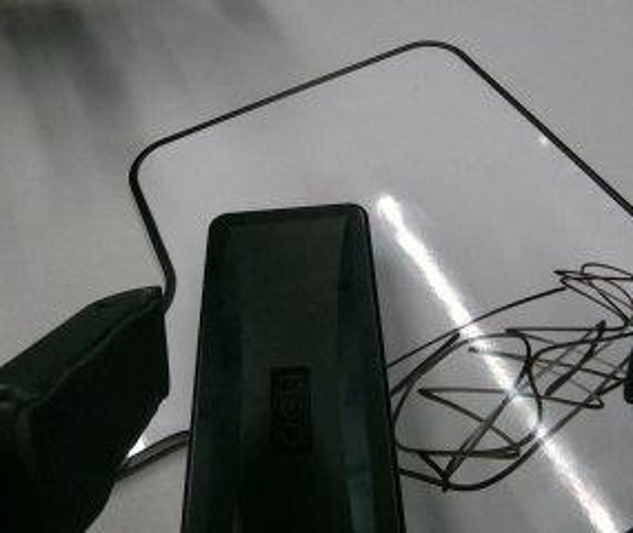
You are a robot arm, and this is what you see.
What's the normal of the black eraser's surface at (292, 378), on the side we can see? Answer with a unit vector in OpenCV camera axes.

x=-0.09, y=-0.51, z=-0.85

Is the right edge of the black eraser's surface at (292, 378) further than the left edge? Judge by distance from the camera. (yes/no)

no

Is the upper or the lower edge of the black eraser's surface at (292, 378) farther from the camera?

upper

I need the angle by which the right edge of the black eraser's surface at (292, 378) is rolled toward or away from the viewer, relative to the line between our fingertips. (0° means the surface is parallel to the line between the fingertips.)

3° toward

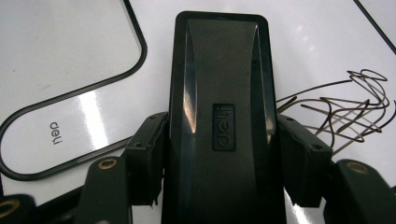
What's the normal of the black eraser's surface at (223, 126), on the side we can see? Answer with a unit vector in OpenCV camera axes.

x=0.03, y=-0.28, z=-0.96

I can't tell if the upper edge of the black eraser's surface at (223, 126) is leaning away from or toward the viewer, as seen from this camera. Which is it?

away

